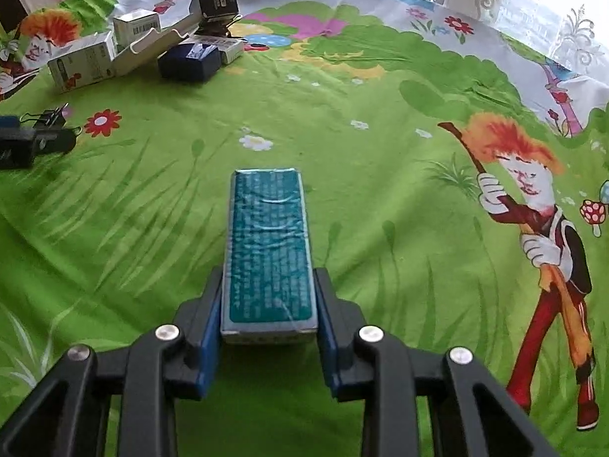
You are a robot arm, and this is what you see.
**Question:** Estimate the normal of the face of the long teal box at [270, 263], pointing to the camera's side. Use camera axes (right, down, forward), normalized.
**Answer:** [0.06, -0.52, -0.85]

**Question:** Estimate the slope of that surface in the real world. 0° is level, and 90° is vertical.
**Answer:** 4°

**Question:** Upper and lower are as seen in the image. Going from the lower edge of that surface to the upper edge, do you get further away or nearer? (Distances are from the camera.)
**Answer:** further away

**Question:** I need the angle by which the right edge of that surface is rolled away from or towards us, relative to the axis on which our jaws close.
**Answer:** 2° towards

